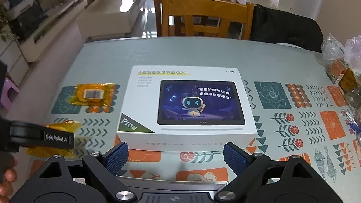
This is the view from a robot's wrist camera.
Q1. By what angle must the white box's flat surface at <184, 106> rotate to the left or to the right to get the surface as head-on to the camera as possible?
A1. Turn it left by 4 deg

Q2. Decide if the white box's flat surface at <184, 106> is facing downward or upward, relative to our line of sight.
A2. Up

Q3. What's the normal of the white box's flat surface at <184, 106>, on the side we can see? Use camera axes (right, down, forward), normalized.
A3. (0.03, -0.62, -0.78)

